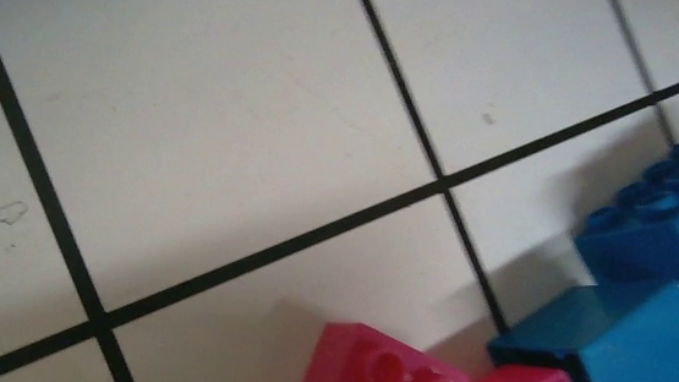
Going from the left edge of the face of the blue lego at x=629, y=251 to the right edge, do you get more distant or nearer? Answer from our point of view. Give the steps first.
Normal (right, down, forward): x=-0.78, y=0.39, z=-0.49
Result: nearer
